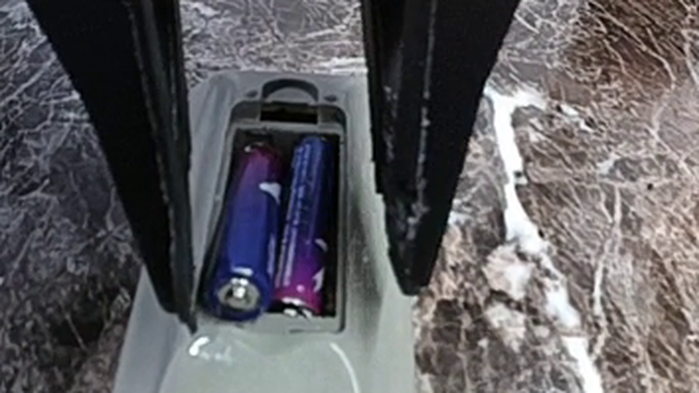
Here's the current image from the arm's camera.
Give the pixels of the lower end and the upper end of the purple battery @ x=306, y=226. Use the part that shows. x=296, y=313 and x=315, y=137
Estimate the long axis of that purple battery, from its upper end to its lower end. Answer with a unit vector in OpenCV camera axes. (-0.04, 0.73, -0.68)
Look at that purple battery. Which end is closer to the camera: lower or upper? lower
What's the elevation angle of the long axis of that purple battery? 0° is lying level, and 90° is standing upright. 2°
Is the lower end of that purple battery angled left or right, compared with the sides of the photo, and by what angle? 6° left
